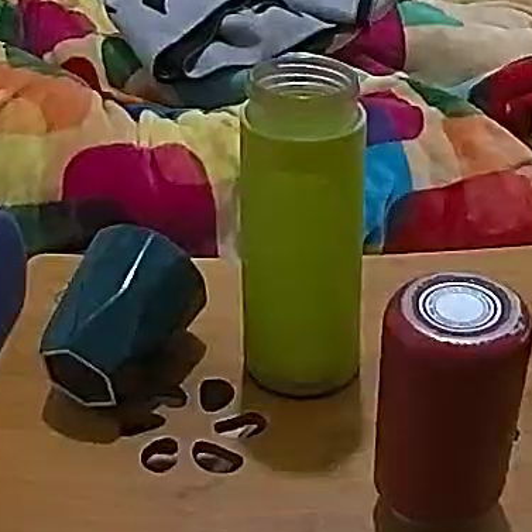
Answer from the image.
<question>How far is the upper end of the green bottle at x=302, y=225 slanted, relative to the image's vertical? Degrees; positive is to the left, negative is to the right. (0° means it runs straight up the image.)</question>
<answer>0</answer>
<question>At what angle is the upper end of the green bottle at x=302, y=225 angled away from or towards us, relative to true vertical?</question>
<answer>Away by 3 deg</answer>
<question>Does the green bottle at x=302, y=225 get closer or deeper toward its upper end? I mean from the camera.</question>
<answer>Closer</answer>
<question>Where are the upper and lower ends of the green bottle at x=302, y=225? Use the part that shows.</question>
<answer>x=302, y=54 and x=304, y=395</answer>
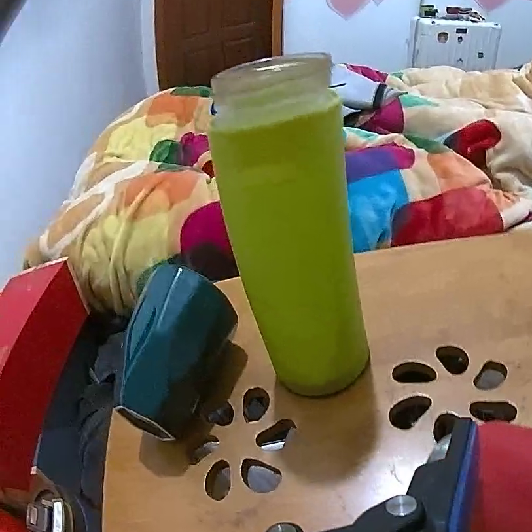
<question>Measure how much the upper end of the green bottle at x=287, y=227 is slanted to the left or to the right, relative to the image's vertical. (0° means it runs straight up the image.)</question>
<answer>Left by 9 deg</answer>
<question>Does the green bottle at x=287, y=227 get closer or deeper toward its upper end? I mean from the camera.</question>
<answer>Closer</answer>
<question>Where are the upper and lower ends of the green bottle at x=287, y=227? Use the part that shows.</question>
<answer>x=274, y=57 and x=328, y=394</answer>
